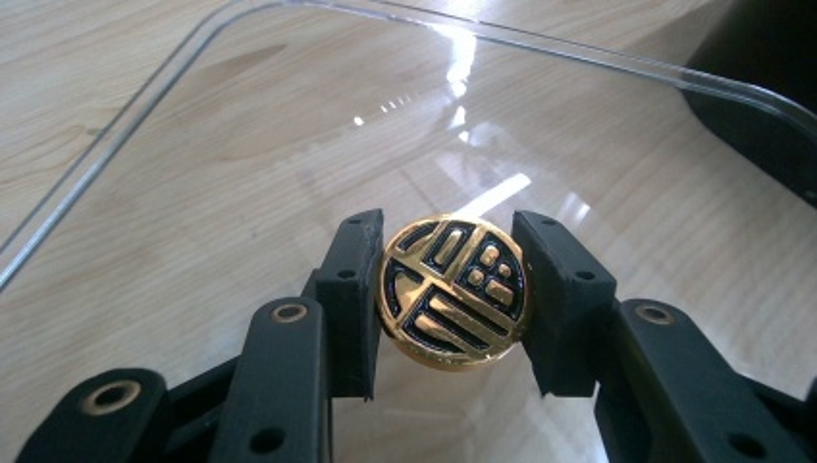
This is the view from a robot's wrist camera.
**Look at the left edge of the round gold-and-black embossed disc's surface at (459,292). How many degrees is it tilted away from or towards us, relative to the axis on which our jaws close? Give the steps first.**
Normal (right, down, forward): x=-0.08, y=-0.41, z=-0.91
Line between the fingertips: x=1.00, y=0.00, z=0.00
Result: away by 4 degrees

